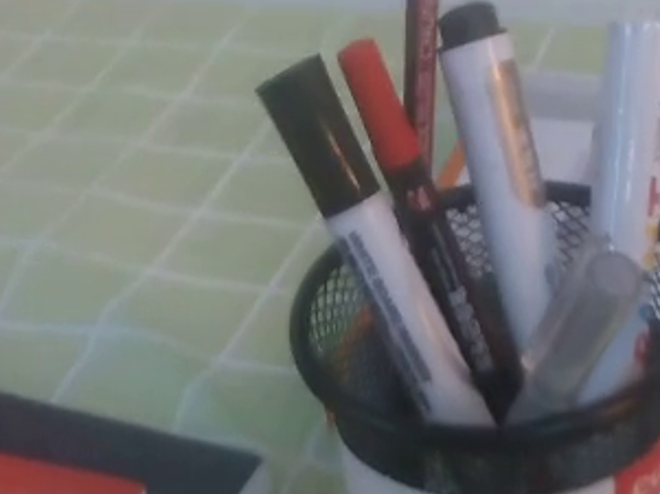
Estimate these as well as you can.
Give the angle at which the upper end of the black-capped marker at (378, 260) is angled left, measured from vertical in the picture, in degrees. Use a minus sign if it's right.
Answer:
26
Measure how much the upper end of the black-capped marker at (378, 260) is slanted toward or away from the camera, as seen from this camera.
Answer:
4 degrees toward
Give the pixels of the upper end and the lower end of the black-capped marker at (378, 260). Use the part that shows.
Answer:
(285, 70) and (465, 438)
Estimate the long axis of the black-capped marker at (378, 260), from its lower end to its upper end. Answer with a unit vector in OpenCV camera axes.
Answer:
x=-0.45, y=-0.89, z=-0.04
